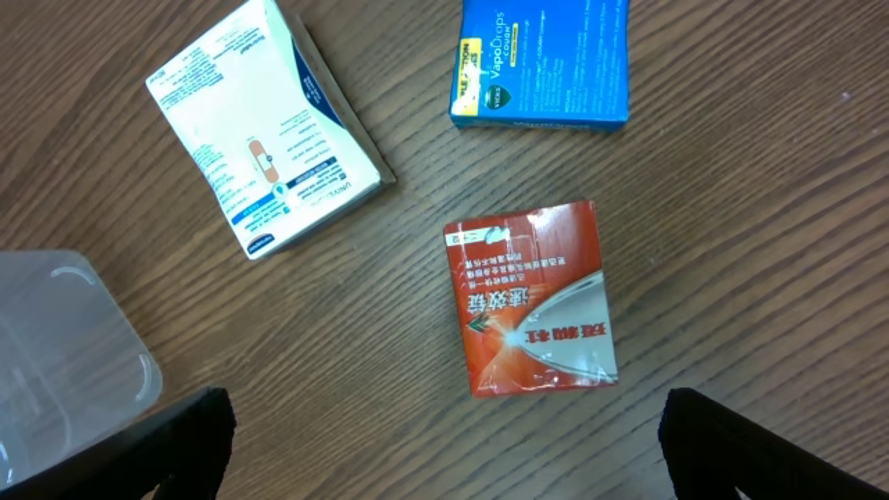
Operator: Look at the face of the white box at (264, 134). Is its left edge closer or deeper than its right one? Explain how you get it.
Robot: Normal (right, down, forward): x=-0.08, y=0.04, z=-1.00
Result: Deeper.
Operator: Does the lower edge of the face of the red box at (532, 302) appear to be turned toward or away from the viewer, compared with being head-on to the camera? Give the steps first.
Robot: Normal (right, down, forward): x=-0.15, y=0.07, z=-0.99
Result: Away from the viewer.
